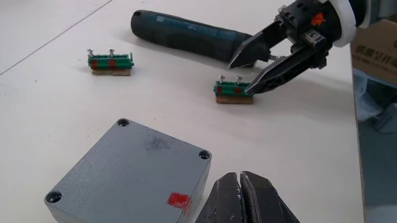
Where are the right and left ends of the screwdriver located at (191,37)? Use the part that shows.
(246,51) and (131,22)
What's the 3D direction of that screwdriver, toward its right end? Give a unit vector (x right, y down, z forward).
x=0.95, y=0.26, z=-0.19
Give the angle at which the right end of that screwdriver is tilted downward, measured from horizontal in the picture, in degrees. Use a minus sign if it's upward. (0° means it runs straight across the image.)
14
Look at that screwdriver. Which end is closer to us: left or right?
The right end.
